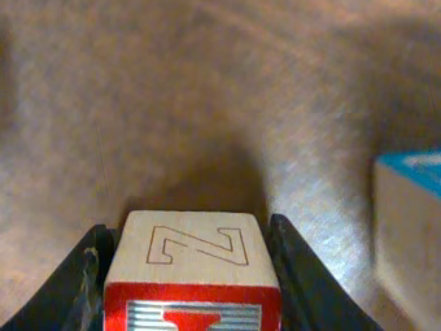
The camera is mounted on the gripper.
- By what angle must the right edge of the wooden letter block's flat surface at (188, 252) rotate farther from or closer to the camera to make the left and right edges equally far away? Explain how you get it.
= Normal (right, down, forward): [0.03, -0.95, -0.32]
Result: turn it 2 degrees closer to the camera
